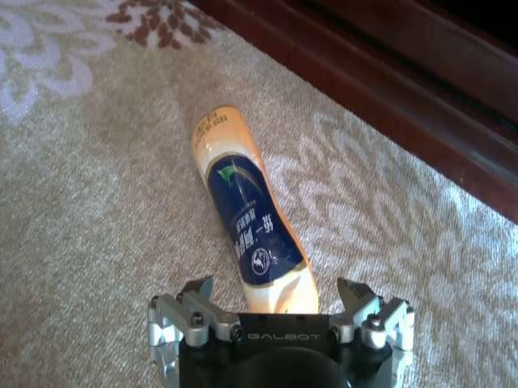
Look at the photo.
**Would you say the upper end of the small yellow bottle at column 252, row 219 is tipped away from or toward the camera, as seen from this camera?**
Away

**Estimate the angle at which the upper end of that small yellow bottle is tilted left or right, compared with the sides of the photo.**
23° left

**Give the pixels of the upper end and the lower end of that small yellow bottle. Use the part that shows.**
column 207, row 113 and column 298, row 327

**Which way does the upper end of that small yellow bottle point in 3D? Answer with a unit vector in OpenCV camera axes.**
x=-0.46, y=-0.77, z=0.43

